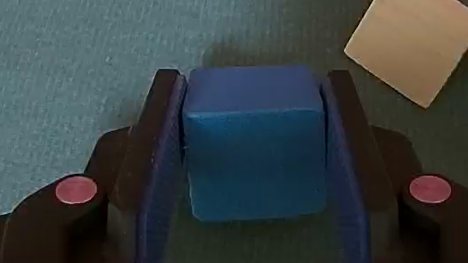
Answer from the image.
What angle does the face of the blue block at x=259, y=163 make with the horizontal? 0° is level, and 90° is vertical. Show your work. Normal (right, down, forward): x=-0.01, y=0.56, z=-0.83
Up: x=-0.03, y=-0.39, z=-0.92
Result: 57°
